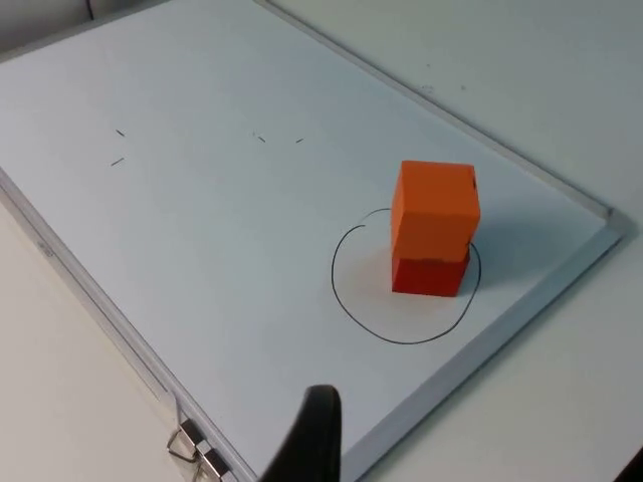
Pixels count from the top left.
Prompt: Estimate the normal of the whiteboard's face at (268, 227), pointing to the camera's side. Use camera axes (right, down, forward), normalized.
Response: [0.03, -0.66, -0.75]

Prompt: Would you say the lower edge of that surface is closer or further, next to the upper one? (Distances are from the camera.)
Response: Closer

